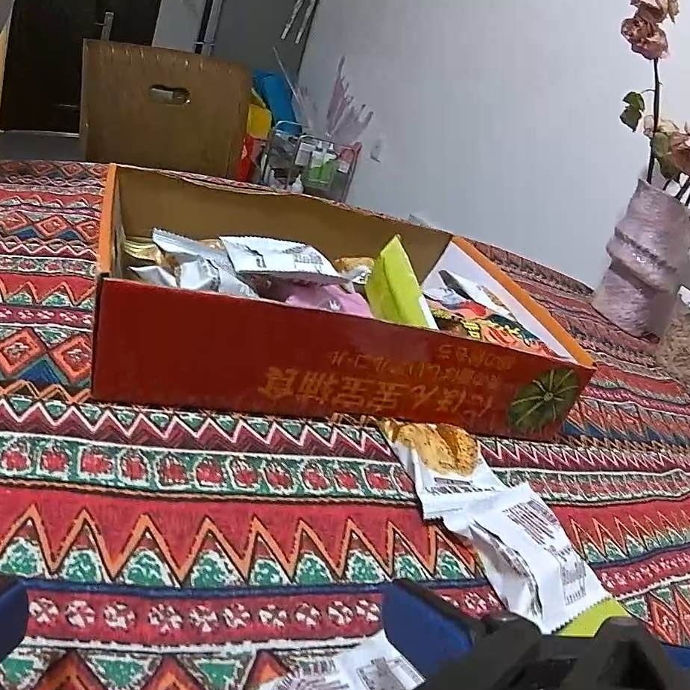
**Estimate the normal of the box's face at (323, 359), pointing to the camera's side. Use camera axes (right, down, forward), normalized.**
(0.29, 0.57, -0.77)

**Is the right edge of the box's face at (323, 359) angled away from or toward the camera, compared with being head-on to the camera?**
away from the camera

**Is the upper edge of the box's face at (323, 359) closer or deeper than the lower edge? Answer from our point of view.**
closer

